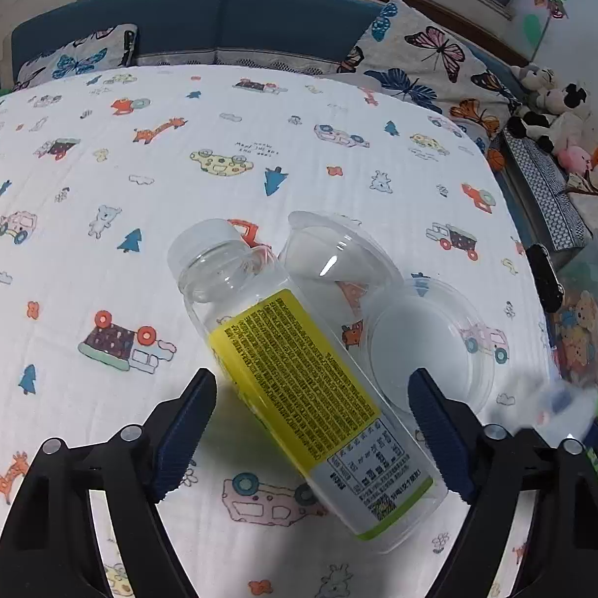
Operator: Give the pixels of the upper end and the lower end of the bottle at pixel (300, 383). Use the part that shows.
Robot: (196, 223) and (417, 530)
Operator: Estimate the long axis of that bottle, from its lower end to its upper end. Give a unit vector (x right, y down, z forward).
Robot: x=-0.57, y=-0.77, z=0.30
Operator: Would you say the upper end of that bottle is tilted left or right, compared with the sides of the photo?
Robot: left
